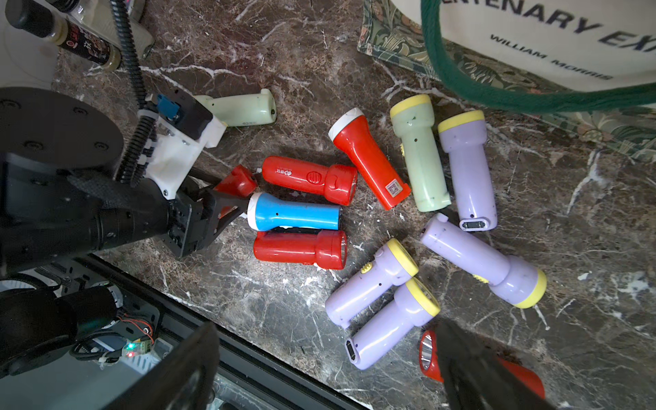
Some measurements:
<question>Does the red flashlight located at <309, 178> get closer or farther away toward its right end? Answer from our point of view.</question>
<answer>closer</answer>
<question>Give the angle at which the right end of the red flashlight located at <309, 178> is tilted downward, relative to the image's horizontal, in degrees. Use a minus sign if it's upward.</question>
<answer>14</answer>
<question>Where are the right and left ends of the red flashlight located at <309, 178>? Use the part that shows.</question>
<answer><355, 189> and <262, 166></answer>
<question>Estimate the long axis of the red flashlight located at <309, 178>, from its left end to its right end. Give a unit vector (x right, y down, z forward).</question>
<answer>(0.94, 0.24, -0.25)</answer>
